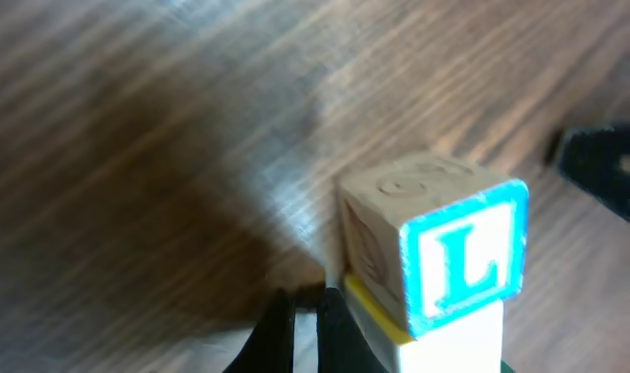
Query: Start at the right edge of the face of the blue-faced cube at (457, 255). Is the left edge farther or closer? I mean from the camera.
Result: closer
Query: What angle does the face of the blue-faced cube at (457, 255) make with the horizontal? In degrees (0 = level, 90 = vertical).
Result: 2 deg
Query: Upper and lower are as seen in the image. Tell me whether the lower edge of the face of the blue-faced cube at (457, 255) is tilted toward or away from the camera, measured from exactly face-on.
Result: away
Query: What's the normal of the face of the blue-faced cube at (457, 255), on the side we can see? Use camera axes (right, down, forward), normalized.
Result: [0.34, 0.28, -0.90]
